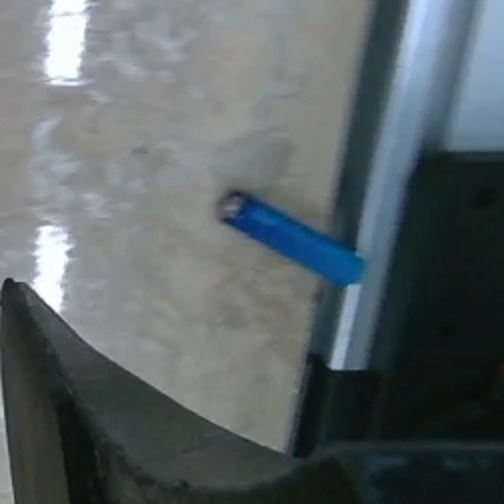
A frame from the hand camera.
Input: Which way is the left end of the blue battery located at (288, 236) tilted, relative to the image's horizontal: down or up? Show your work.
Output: Ends: left (220, 200); right (361, 275)
Result: Up
